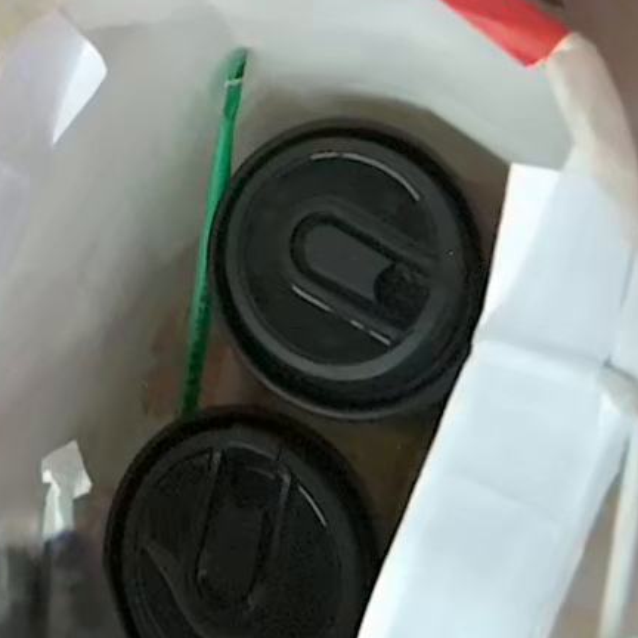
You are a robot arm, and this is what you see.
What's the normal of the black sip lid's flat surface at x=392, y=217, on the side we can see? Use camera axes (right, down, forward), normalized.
x=-0.15, y=-0.12, z=-0.98
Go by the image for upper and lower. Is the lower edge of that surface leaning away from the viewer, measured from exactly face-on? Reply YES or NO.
NO
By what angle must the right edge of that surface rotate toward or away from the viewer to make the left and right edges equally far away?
turn it away from the viewer by 5°
